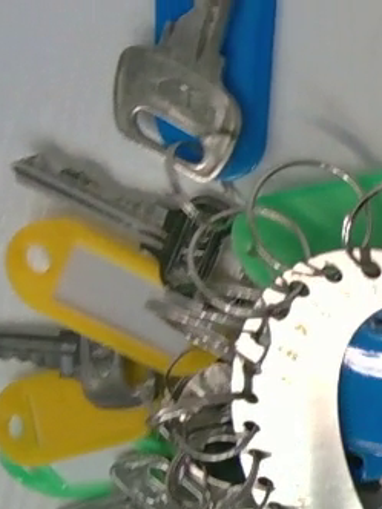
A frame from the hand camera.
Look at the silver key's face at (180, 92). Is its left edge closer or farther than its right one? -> Farther.
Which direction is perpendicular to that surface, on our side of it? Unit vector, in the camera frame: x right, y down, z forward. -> x=-0.58, y=0.27, z=-0.77
